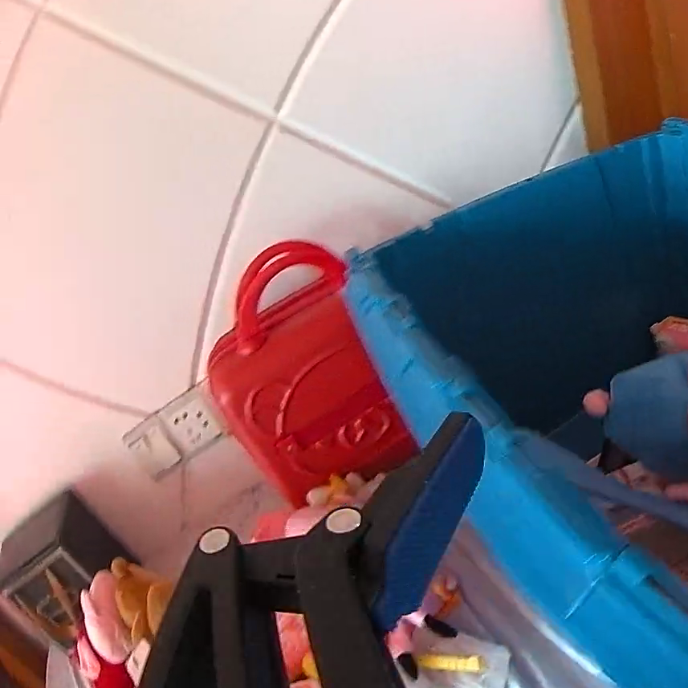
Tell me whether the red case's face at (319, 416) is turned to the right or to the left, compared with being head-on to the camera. to the right
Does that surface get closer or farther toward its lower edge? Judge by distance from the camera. farther
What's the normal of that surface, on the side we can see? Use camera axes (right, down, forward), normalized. (0.20, 0.32, -0.93)
